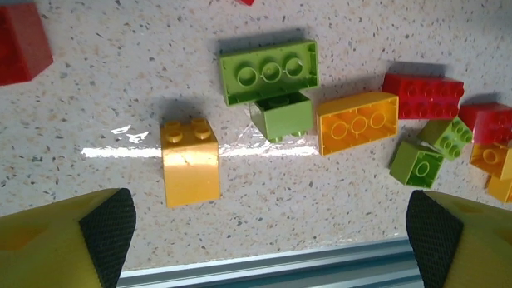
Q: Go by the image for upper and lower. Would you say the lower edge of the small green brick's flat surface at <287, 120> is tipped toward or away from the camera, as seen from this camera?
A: away
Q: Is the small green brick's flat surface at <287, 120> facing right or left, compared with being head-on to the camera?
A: right
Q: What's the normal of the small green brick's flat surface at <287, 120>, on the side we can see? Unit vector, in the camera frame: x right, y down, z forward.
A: x=0.29, y=0.45, z=-0.84
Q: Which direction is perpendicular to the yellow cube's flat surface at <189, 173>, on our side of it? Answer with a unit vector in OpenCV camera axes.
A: x=0.30, y=0.42, z=-0.85
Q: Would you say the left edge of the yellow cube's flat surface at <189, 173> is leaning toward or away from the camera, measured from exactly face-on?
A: toward
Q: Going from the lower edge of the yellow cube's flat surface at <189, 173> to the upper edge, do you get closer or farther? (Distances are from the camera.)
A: closer
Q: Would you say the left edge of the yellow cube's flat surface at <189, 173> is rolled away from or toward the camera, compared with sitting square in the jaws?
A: toward
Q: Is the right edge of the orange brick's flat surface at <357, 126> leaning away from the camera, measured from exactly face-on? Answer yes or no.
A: yes
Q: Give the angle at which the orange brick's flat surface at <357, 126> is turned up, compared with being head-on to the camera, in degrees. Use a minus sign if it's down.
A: -22
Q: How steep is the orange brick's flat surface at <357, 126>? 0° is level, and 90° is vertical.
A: 4°
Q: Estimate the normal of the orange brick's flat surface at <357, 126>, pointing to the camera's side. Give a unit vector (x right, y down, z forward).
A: x=0.30, y=0.36, z=-0.88
